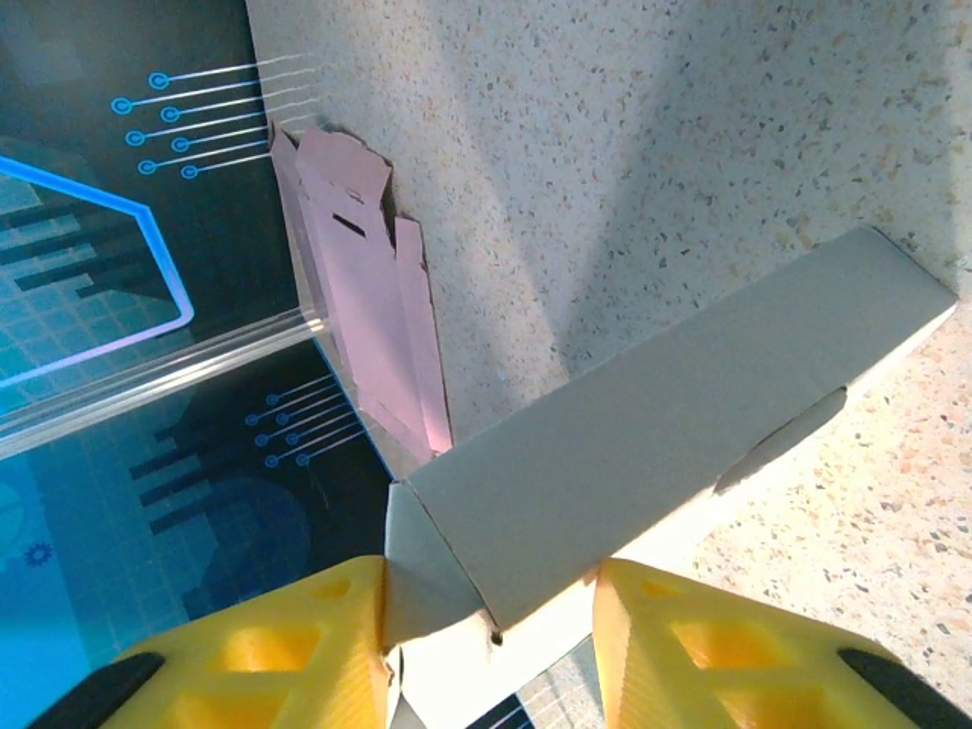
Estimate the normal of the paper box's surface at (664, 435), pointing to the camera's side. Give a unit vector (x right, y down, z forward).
x=0.11, y=-0.57, z=-0.82

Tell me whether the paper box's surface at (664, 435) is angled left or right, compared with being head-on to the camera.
right

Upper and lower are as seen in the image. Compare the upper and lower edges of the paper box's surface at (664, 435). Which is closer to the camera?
the lower edge

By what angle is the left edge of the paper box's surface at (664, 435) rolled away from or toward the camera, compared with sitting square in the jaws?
toward the camera by 7°

